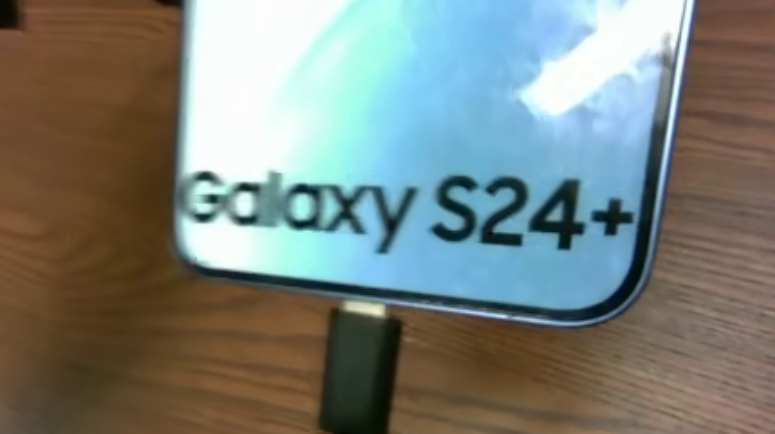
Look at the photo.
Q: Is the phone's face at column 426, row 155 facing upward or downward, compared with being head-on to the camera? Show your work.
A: Normal (right, down, forward): (-0.34, -0.10, -0.94)
Result: Up.
